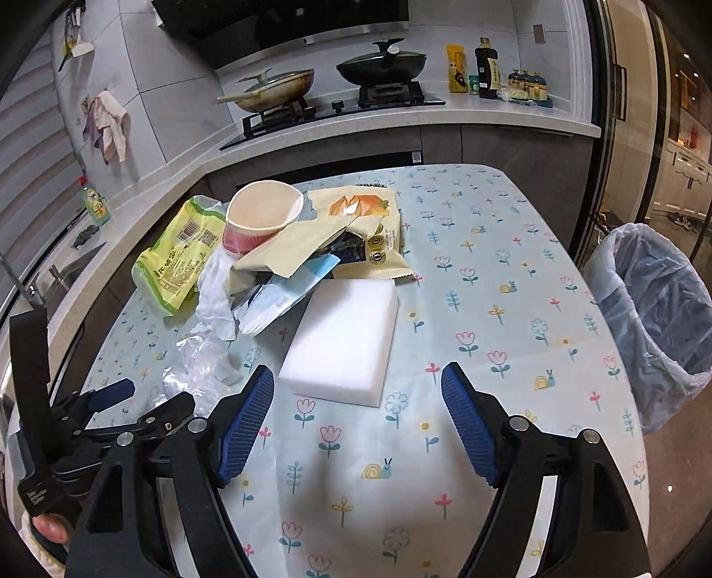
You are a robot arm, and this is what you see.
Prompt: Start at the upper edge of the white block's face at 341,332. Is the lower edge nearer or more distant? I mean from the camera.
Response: Nearer

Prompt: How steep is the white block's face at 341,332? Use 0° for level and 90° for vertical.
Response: 1°

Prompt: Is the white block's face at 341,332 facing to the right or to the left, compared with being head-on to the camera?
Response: To the left

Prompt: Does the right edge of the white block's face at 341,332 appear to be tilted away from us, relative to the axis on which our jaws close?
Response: No

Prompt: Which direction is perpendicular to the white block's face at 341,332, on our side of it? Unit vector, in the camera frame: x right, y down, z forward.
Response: [-0.21, -0.68, -0.70]

